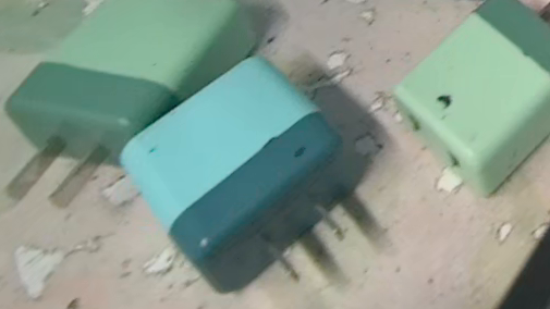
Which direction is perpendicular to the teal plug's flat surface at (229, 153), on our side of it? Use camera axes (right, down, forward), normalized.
(-0.34, -0.49, -0.80)

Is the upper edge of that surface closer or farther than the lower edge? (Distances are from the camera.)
Farther.

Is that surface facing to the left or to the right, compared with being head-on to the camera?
Left.

